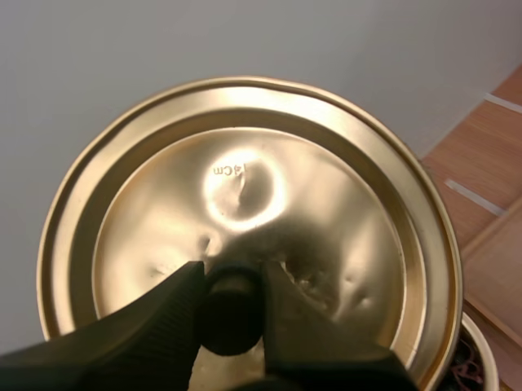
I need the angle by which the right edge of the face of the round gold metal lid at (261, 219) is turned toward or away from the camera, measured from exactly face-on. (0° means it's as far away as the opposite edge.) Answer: toward by 1 degree
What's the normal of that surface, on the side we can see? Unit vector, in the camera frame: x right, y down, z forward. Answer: x=-0.03, y=0.07, z=-1.00
